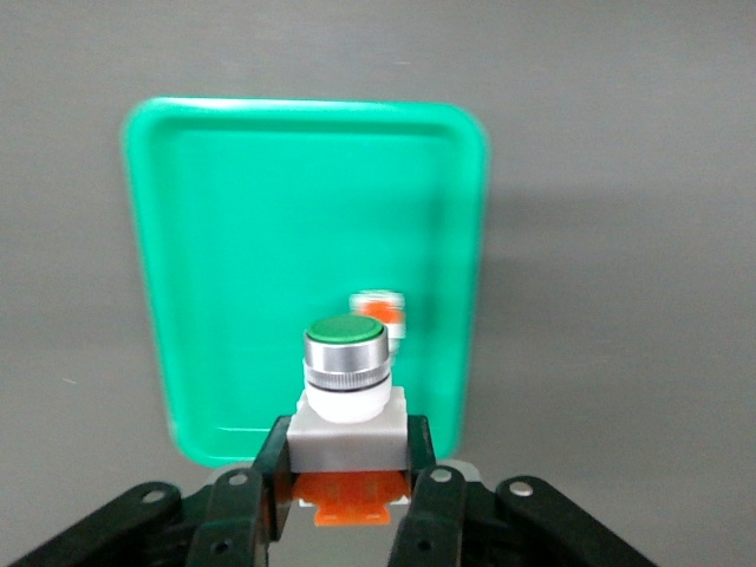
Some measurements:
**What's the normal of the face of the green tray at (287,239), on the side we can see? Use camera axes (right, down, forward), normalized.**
(0.01, 0.35, -0.94)

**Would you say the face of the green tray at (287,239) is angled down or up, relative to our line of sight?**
down

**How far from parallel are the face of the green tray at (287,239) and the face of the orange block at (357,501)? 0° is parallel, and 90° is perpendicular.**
48 deg

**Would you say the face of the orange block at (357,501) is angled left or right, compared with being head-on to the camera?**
left

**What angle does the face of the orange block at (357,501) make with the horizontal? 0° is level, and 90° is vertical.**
48 deg

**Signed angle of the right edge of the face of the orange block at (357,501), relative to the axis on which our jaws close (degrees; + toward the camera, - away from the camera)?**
7

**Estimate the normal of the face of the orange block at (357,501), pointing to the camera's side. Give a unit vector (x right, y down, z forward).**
(-0.15, -0.44, -0.88)

